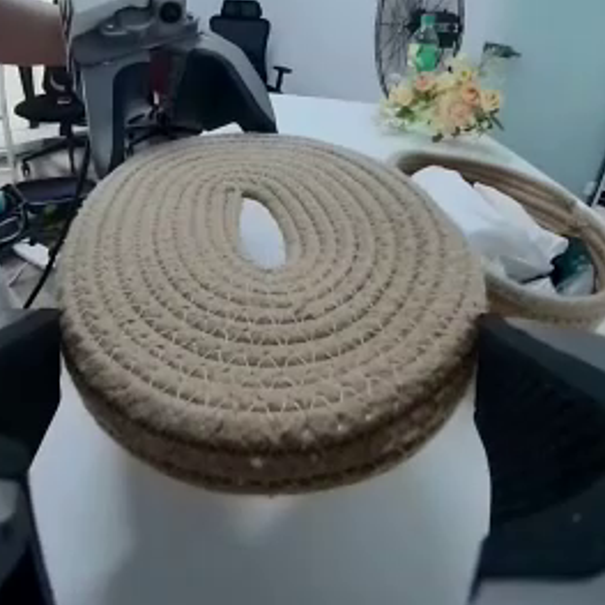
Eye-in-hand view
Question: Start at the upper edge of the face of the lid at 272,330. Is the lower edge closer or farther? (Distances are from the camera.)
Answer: Closer

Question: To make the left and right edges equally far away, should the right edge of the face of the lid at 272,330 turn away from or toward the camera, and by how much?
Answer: Turn it toward the camera by 1°

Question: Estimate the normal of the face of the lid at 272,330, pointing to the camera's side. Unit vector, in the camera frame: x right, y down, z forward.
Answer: (0.08, -0.56, -0.83)

